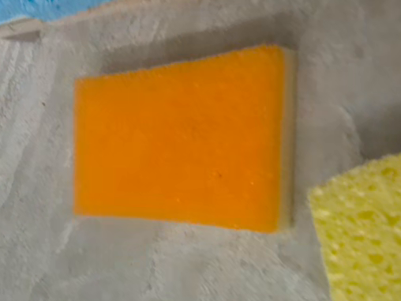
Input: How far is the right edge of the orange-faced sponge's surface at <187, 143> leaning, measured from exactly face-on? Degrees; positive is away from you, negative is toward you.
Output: -34
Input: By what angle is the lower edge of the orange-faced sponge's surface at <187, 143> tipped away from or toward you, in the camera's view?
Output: 0 degrees
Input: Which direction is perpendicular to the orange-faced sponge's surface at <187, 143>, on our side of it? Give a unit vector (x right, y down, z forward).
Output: [-0.54, 0.00, -0.84]
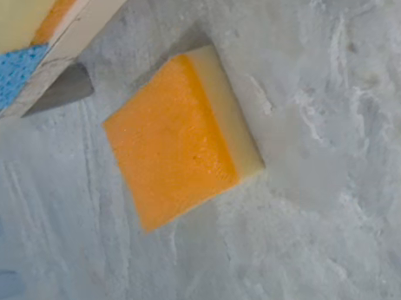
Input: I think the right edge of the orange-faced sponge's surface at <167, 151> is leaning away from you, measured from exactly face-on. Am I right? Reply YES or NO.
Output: NO
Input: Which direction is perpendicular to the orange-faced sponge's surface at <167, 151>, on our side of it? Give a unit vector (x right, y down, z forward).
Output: [-0.84, 0.33, -0.42]
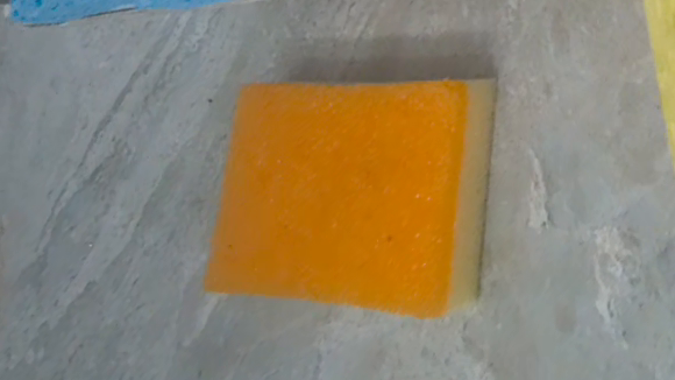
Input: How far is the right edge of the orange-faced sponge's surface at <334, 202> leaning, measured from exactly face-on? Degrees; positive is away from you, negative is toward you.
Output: -51
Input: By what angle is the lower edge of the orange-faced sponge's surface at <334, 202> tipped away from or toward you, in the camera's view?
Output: away from me by 9 degrees
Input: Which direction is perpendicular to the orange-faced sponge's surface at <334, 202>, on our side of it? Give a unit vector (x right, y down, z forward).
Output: [-0.77, 0.09, -0.63]
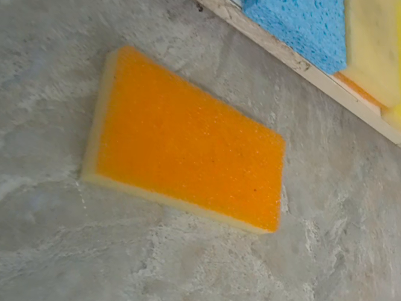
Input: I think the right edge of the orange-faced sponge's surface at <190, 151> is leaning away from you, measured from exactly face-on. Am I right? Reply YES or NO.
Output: YES
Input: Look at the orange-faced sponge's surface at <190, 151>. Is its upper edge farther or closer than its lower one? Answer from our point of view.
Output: farther
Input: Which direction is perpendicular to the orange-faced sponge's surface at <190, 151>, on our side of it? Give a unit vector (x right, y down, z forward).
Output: [0.56, -0.22, -0.80]
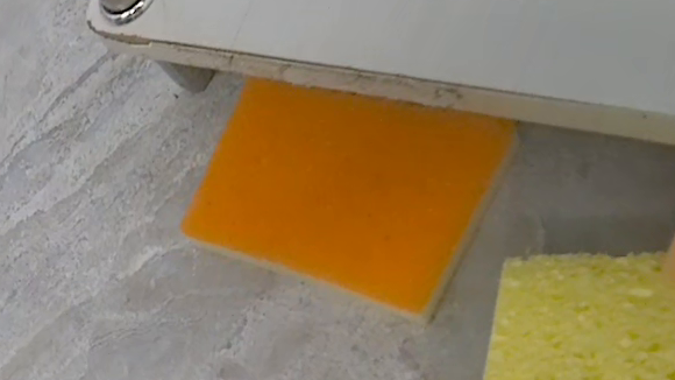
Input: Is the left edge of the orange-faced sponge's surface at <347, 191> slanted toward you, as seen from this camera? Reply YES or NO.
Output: NO
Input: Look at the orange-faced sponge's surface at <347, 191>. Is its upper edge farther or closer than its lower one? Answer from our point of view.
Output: farther
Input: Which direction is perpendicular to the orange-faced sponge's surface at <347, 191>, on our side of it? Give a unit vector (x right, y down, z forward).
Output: [-0.31, -0.36, -0.88]
